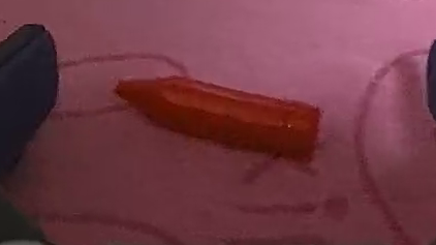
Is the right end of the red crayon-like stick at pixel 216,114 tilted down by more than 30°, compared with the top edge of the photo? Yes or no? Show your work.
Ends: right 318,138; left 116,87
Result: No
